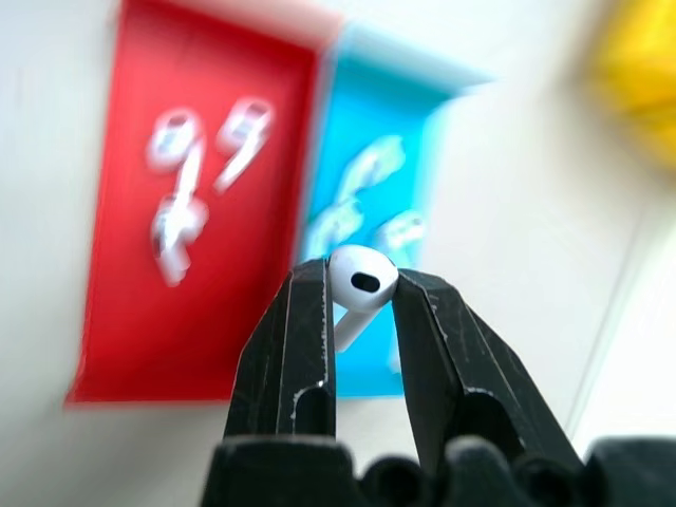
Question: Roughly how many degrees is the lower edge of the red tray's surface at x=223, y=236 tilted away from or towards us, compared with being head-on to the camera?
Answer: Away by 4 degrees.

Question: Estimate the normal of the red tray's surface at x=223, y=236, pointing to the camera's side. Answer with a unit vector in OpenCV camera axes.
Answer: x=0.37, y=0.11, z=-0.92

